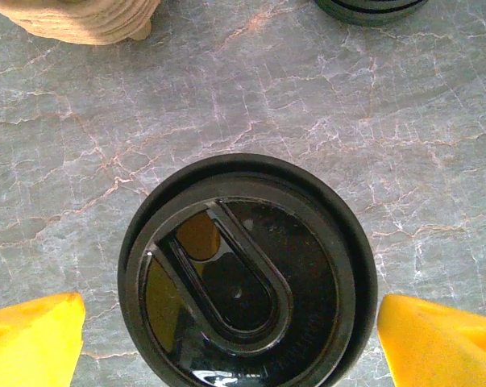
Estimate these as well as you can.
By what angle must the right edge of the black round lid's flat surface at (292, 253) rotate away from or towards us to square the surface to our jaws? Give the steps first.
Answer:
Normal (right, down, forward): (-0.15, 0.05, -0.99)
Line between the fingertips: (1.00, 0.00, 0.04)
Result: turn it away from us by 11 deg
